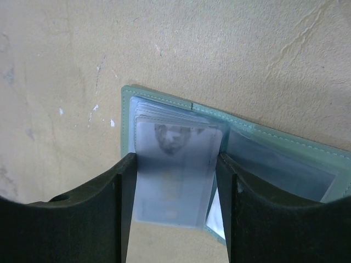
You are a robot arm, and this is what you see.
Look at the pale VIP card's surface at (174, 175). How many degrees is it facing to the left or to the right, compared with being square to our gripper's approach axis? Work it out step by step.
Normal (right, down, forward): (-0.11, 0.41, -0.90)
Fingers: (0.01, -0.77, 0.64)
Result: Left by 6 deg
